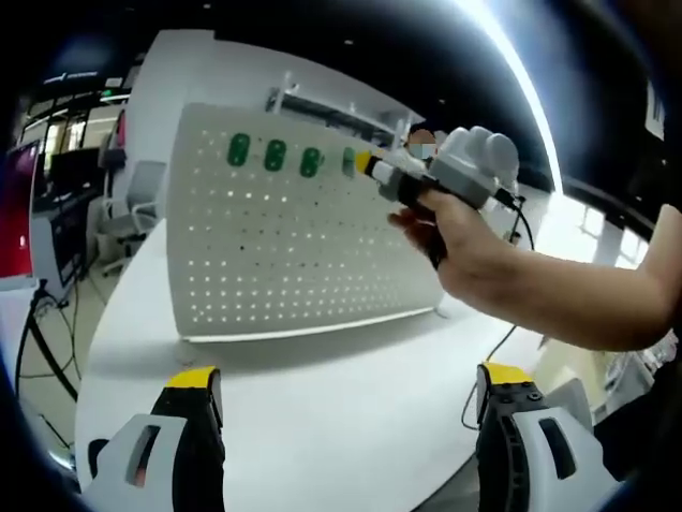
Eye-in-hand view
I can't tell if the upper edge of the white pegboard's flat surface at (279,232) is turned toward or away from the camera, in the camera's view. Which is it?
Toward the camera
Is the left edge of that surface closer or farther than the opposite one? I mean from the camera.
Closer
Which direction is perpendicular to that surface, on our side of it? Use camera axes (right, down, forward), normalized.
[0.48, 0.41, -0.78]
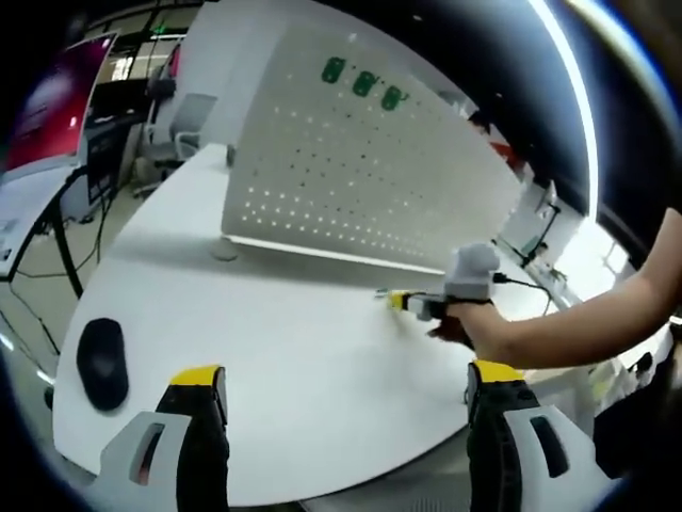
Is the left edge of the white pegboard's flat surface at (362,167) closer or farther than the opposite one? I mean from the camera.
Closer
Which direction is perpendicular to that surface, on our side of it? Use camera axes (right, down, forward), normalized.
[0.30, 0.60, -0.74]
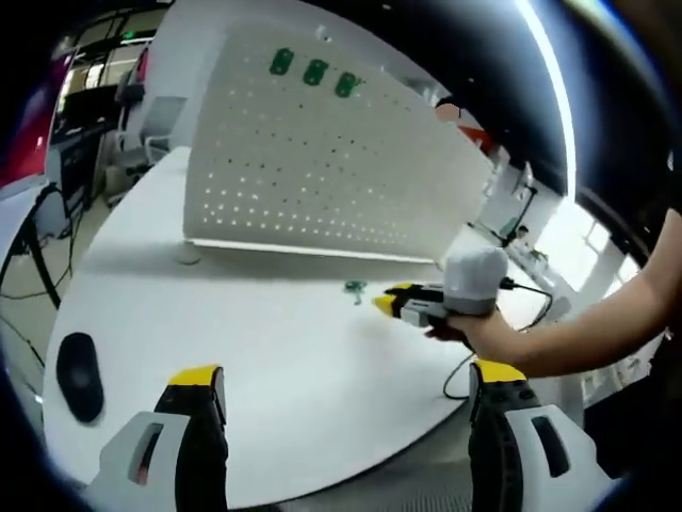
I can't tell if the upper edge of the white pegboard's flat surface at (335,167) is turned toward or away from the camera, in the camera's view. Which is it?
Toward the camera
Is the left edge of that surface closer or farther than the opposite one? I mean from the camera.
Closer
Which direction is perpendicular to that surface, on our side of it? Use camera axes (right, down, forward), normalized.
[0.40, 0.60, -0.69]
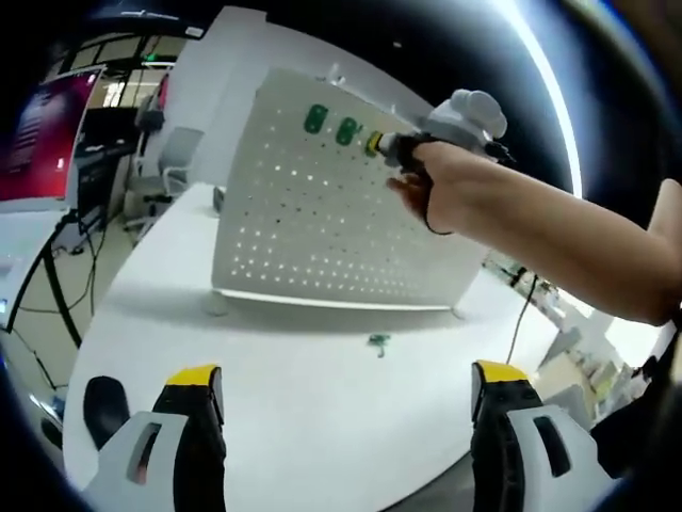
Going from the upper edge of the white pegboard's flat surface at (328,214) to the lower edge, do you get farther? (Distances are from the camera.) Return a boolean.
True
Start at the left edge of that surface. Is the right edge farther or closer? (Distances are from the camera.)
Farther
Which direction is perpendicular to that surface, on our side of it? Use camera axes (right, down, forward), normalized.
[0.36, 0.49, -0.80]
